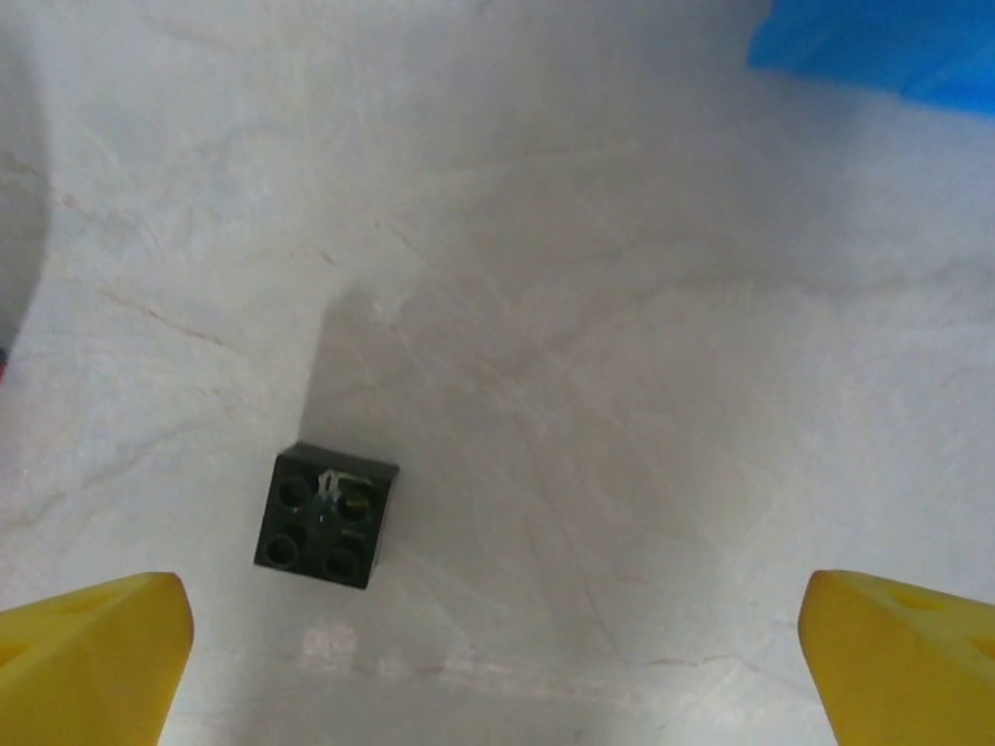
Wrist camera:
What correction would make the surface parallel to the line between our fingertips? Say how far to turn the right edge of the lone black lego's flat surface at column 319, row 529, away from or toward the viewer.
turn it 3 deg toward the viewer

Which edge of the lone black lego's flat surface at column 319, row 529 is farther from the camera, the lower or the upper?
lower

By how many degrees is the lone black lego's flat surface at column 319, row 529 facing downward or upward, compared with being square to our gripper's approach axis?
20 deg up

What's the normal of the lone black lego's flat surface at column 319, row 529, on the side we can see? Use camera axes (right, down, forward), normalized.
(0.07, 0.09, -0.99)

